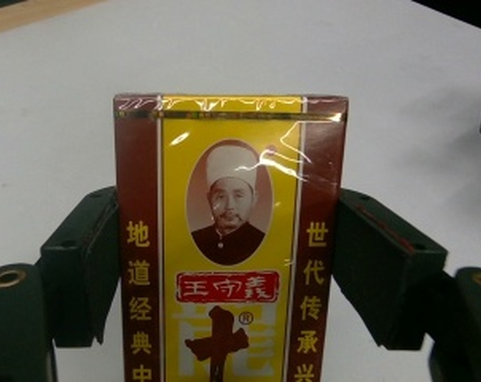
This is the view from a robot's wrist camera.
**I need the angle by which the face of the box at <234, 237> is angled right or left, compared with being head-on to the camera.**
8 deg right

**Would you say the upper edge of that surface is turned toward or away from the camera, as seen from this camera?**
toward the camera

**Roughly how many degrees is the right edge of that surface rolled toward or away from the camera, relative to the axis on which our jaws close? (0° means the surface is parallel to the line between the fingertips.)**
0 deg

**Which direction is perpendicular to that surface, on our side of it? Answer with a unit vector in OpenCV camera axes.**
x=0.14, y=0.18, z=-0.97

